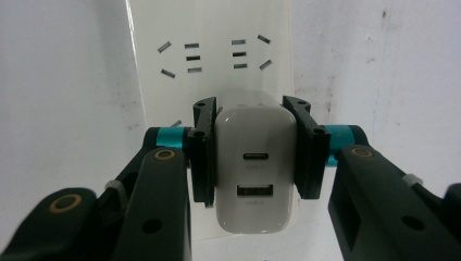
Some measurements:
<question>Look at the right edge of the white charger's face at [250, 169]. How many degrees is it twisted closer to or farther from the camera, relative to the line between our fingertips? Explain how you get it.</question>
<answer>Normal (right, down, forward): x=-0.03, y=0.28, z=-0.96
Line between the fingertips: x=1.00, y=0.01, z=0.01
Result: 2° closer</answer>
